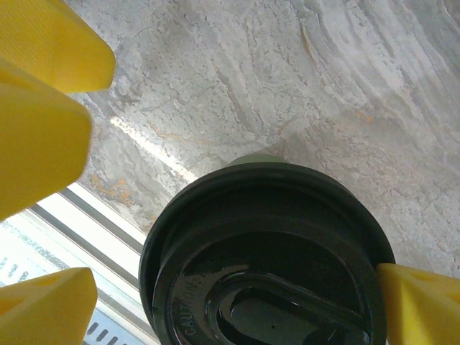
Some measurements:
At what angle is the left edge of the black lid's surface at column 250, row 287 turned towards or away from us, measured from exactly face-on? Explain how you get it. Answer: Normal (right, down, forward): (-0.12, 0.23, -0.97)
Result: Away by 4 degrees
